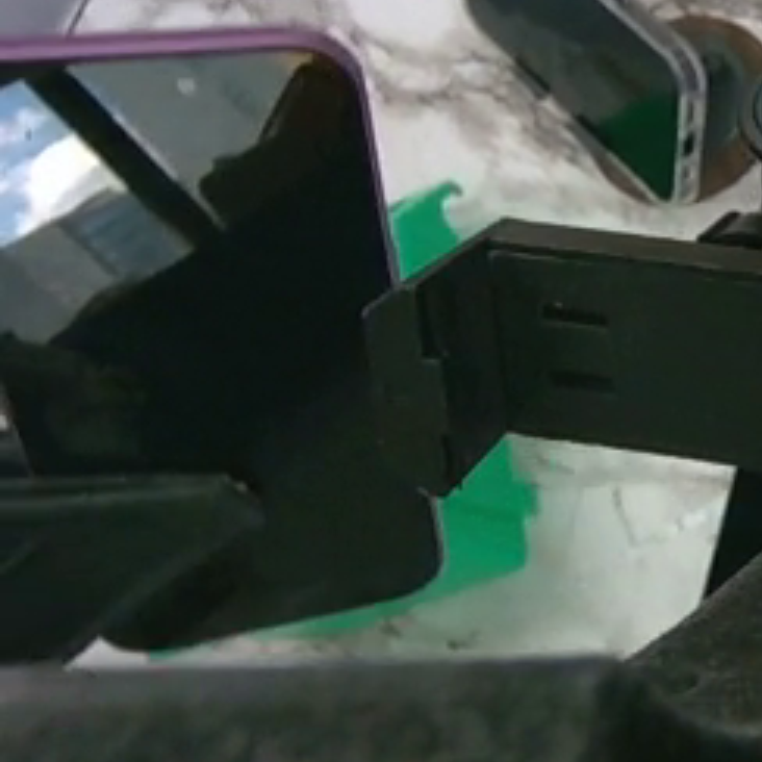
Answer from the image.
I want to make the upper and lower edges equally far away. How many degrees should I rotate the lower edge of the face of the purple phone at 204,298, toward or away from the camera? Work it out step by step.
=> Normal (right, down, forward): (0.05, 0.59, -0.80)
Result: turn it 33 degrees toward the camera
